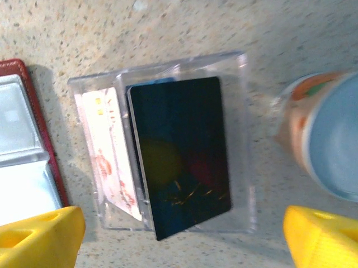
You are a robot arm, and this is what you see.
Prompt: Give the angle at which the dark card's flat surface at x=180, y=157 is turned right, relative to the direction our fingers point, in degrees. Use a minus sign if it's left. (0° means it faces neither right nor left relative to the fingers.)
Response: 26

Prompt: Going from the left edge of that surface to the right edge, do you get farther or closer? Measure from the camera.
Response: Farther

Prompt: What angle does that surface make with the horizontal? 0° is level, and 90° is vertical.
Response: 27°

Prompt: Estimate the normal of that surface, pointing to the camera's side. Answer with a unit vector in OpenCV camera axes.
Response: (0.40, 0.06, -0.92)

